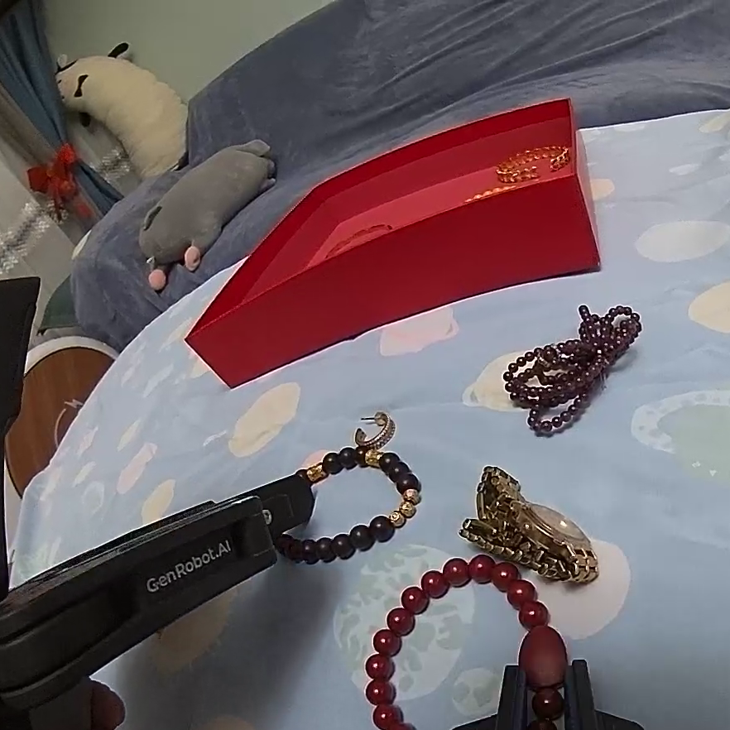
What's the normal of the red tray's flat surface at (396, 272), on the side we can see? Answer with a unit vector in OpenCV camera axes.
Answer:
[-0.22, 0.66, -0.71]
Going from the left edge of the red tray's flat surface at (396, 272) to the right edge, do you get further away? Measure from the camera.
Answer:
Nope
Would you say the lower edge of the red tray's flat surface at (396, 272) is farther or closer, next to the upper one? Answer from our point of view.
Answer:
Farther
